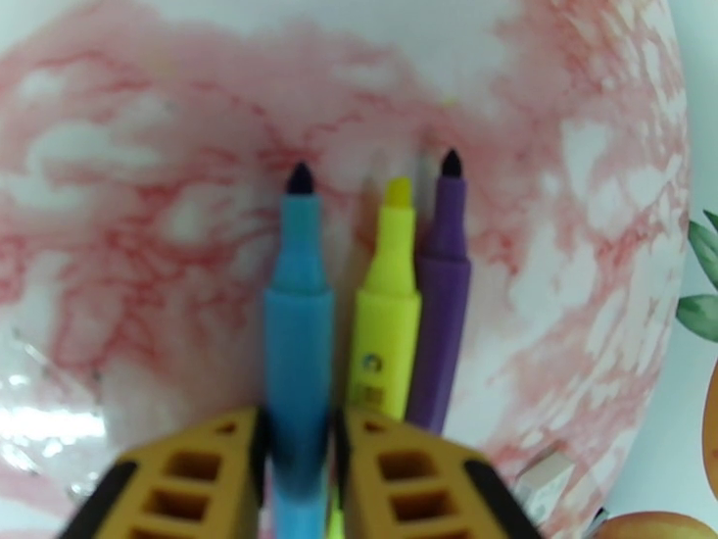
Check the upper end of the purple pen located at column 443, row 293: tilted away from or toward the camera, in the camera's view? Toward.
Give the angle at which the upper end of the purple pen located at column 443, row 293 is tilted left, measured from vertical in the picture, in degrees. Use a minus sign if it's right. -5
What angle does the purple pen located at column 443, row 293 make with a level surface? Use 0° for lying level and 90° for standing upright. 6 deg.
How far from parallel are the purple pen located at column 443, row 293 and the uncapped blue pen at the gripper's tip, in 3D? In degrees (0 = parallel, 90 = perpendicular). 4 deg.
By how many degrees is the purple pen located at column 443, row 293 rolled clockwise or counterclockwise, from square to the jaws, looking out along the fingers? Clockwise by 4 deg.
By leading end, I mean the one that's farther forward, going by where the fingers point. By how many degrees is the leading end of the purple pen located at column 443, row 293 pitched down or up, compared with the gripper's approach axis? Up by 63 deg.
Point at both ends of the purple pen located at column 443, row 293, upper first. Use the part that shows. column 450, row 150 and column 423, row 433
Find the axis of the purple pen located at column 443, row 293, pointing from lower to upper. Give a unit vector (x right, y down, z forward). (0.06, -0.99, -0.11)
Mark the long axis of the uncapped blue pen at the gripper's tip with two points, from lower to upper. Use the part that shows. column 298, row 538 and column 299, row 164
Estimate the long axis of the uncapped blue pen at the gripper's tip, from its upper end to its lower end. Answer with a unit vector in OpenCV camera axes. (-0.02, 0.98, 0.17)
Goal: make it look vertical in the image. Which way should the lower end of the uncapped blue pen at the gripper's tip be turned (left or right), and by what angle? 0 deg.
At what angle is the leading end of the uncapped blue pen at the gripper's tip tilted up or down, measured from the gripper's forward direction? Up by 67 deg.
